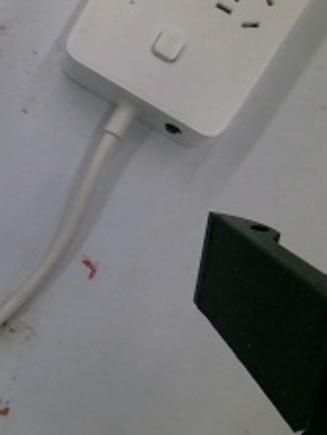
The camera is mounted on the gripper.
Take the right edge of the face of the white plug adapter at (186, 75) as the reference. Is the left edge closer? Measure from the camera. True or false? true
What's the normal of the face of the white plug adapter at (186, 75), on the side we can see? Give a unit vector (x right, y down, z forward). (0.27, 0.02, -0.96)
